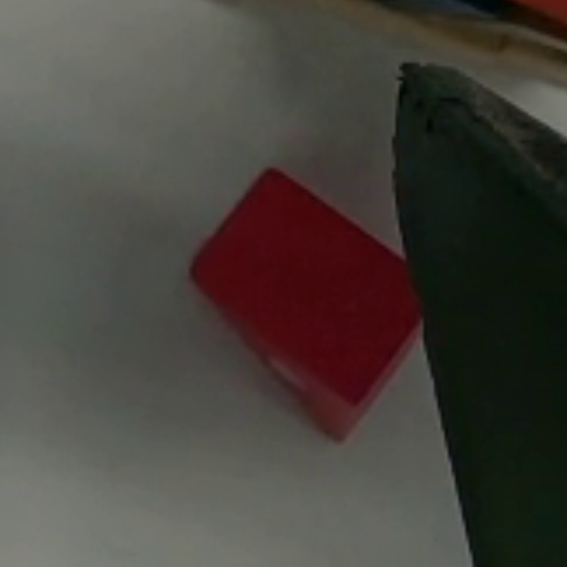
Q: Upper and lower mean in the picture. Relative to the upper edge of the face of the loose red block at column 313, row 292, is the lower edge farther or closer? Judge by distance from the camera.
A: Closer
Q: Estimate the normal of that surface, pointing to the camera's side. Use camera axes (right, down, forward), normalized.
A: [0.03, -0.27, -0.96]
